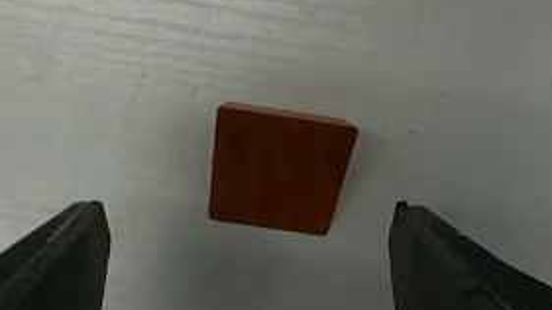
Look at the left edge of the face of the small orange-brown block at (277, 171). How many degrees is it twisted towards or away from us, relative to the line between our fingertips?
3° away from us.
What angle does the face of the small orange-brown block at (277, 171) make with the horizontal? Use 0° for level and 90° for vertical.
23°.
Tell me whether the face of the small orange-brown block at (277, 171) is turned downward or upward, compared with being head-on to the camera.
Downward.
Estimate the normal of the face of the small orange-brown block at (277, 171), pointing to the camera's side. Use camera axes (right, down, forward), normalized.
x=-0.03, y=0.49, z=-0.87
